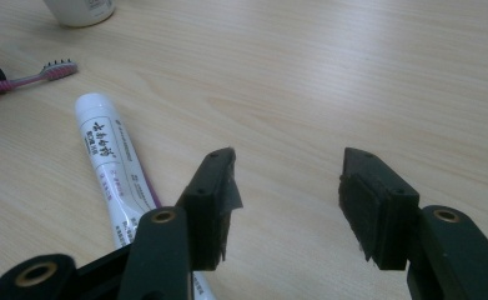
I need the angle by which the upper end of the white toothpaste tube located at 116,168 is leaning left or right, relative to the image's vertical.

Left by 19°

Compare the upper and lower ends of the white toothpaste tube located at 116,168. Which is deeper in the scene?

Upper

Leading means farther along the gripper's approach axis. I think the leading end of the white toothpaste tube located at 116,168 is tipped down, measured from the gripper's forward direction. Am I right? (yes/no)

No

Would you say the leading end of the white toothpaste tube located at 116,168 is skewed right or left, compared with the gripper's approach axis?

Left

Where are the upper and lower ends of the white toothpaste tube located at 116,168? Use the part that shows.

91,93 and 141,239

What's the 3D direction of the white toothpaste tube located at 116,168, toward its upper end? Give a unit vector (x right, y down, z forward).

(-0.48, -0.72, 0.50)

